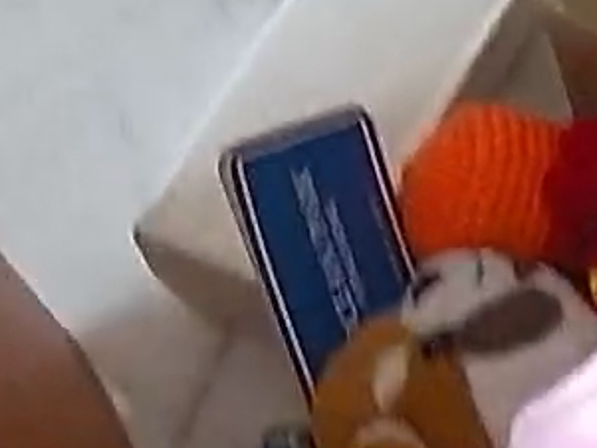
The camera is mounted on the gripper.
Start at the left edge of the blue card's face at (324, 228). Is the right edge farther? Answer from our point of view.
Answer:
Yes.
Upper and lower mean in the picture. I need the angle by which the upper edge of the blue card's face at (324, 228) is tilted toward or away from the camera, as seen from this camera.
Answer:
Away by 7°.
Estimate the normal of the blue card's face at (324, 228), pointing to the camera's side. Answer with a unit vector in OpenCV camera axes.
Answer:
x=0.47, y=-0.11, z=-0.88
